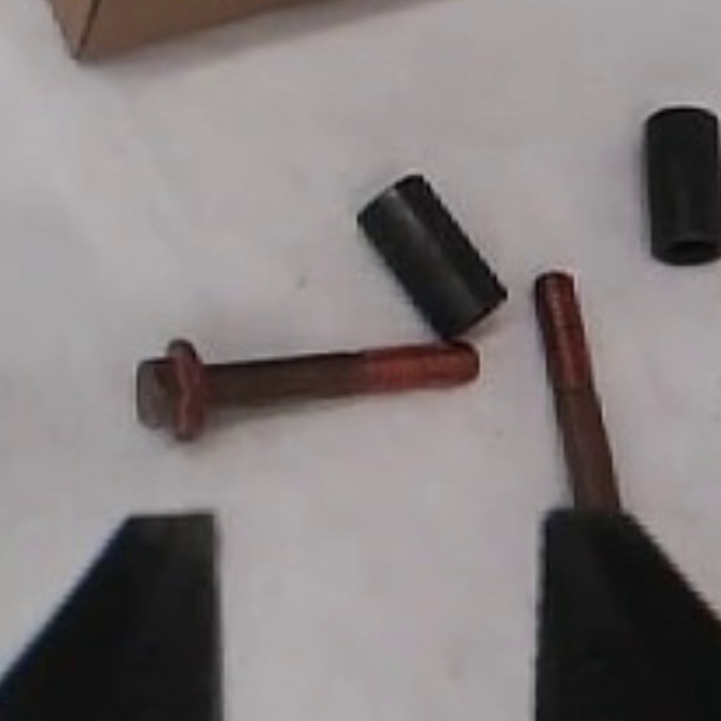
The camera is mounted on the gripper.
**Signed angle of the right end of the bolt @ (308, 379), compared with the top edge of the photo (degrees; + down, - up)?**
-6

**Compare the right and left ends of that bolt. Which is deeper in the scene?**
The right end.

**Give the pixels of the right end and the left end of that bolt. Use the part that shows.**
(478, 361) and (136, 396)

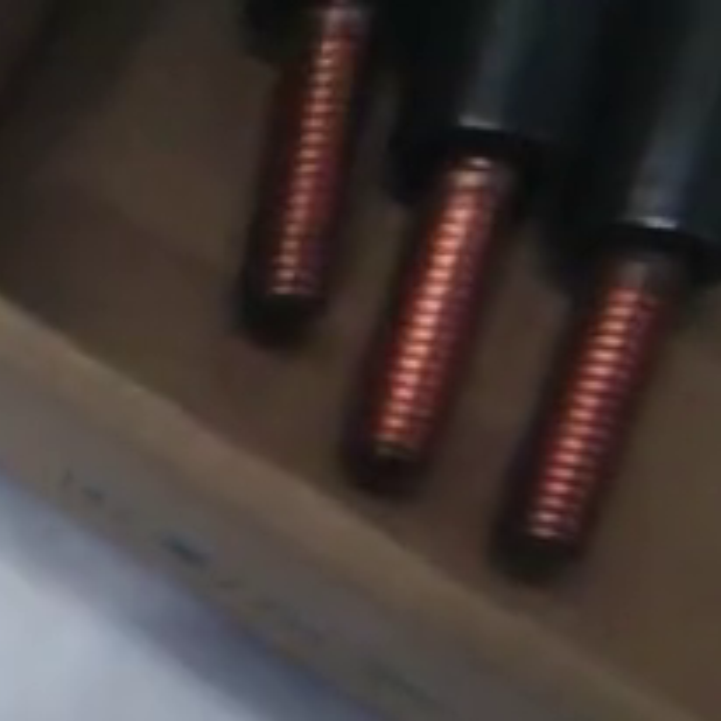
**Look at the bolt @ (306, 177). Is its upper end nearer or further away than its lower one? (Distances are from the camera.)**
Further away.

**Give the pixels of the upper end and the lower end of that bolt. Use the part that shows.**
(343, 0) and (270, 344)

